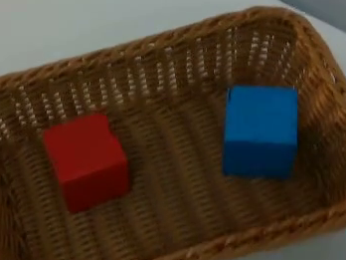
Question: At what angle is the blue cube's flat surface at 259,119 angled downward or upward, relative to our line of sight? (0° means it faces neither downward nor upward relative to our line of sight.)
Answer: 35 degrees up

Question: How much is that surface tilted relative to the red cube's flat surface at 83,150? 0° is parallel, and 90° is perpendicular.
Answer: 1 degree

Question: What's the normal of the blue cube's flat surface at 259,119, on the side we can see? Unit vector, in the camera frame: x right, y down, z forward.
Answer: (-0.02, -0.56, -0.83)

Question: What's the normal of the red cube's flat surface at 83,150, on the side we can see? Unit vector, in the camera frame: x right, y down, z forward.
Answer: (0.00, -0.57, -0.82)

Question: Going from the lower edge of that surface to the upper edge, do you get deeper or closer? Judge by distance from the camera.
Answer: deeper

